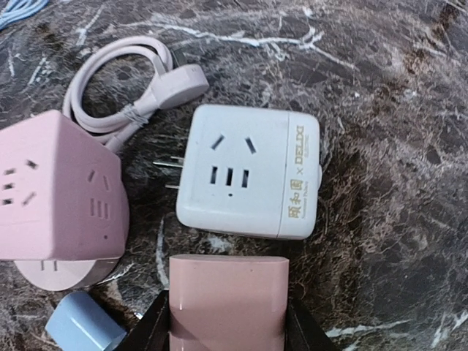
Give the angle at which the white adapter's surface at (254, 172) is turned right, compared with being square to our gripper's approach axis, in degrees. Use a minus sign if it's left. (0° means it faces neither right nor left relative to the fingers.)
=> -7
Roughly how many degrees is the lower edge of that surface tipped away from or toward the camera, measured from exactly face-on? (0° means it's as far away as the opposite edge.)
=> Toward by 16°
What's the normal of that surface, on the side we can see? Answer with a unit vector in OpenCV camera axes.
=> (-0.08, -0.27, -0.96)
